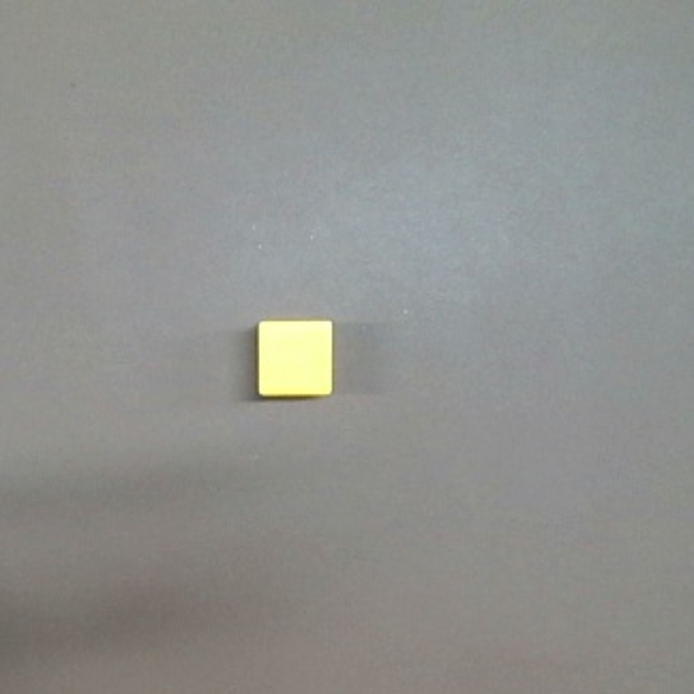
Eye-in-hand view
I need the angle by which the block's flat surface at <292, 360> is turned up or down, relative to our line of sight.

2° up

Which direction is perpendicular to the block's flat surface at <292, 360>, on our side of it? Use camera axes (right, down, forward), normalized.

[0.03, -0.05, -1.00]

